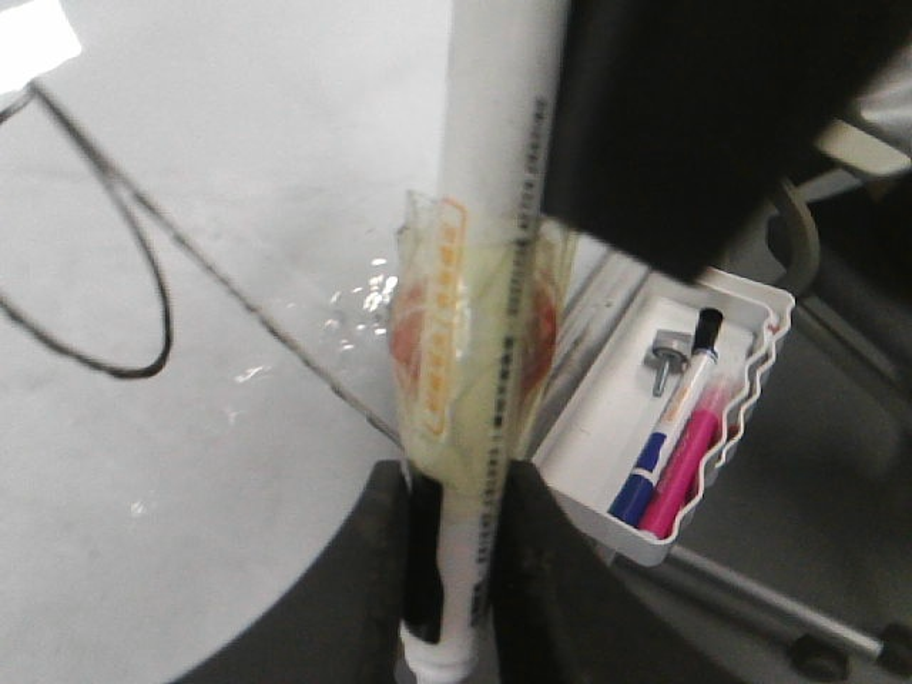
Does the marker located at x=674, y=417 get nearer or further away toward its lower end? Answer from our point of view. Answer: Nearer
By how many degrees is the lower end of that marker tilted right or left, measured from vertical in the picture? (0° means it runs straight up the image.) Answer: Left by 26 degrees
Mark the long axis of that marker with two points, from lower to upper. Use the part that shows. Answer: x=623, y=521 and x=724, y=312
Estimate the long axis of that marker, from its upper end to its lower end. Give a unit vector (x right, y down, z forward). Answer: [-0.52, 0.67, -0.53]
